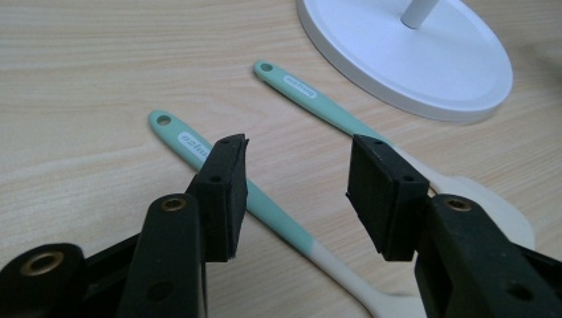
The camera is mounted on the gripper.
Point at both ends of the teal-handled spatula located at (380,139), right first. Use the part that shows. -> (544,236) and (253,65)
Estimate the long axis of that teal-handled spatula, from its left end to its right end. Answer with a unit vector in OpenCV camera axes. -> x=0.86, y=0.50, z=0.02
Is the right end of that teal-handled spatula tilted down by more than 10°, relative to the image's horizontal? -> Yes.
